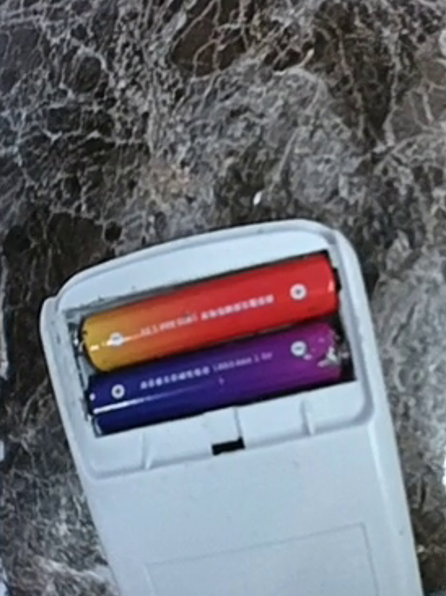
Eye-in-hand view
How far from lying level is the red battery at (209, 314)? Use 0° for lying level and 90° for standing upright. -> 2°
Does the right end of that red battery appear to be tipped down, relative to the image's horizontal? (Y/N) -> N
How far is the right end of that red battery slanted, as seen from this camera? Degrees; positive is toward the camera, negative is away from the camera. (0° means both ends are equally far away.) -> 10
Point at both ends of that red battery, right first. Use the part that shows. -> (336, 282) and (83, 347)
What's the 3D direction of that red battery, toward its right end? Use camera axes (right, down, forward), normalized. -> (0.96, -0.24, -0.14)
